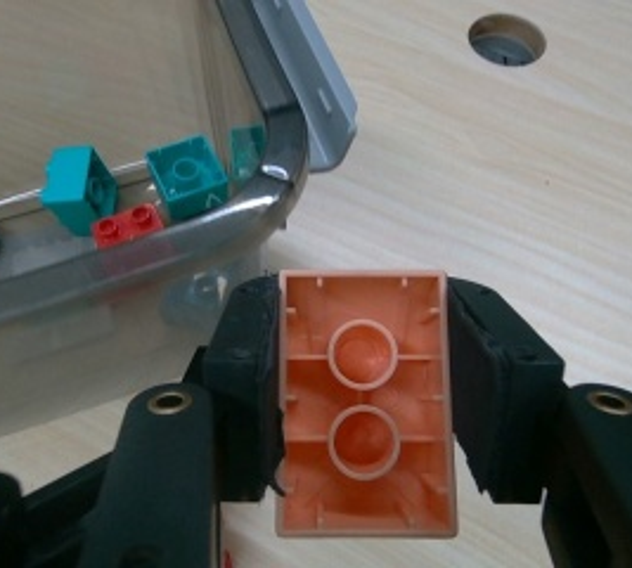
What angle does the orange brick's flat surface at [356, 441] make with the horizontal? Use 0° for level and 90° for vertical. 15°
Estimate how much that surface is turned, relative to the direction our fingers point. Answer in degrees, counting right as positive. -2
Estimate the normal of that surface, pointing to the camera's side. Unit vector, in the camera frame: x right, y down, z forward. (-0.03, -0.18, -0.98)
